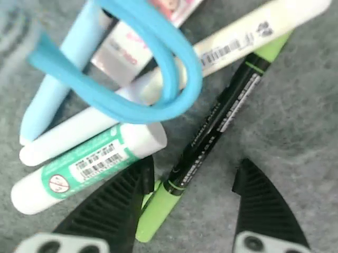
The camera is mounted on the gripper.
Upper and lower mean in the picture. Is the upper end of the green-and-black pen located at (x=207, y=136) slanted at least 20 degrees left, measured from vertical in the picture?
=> No.
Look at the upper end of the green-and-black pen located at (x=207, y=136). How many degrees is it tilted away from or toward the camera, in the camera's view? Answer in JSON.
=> {"direction": "toward", "degrees": 24}
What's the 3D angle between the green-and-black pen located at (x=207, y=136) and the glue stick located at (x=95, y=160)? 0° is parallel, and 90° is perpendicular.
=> 31 degrees.
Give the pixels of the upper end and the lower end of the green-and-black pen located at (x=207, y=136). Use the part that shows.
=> (x=279, y=27) and (x=138, y=240)
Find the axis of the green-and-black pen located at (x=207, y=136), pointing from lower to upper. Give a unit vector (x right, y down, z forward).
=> x=0.46, y=-0.81, z=-0.37
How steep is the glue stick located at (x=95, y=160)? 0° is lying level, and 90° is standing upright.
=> 0 degrees.
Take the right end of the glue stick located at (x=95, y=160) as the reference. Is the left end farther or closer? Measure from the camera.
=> Farther.
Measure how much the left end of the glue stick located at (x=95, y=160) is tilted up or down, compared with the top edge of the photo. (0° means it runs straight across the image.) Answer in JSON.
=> {"direction": "down", "degrees": 28}
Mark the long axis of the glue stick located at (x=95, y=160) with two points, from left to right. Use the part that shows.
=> (x=13, y=203) and (x=162, y=126)
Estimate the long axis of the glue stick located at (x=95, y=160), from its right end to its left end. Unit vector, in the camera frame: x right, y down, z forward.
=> x=-0.85, y=0.44, z=0.28
